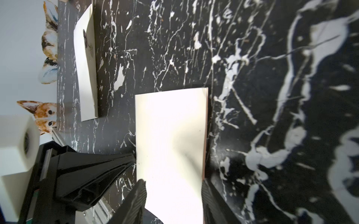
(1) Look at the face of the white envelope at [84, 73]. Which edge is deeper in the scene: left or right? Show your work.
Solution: Normal (right, down, forward): x=-0.62, y=0.04, z=-0.78
Result: Left
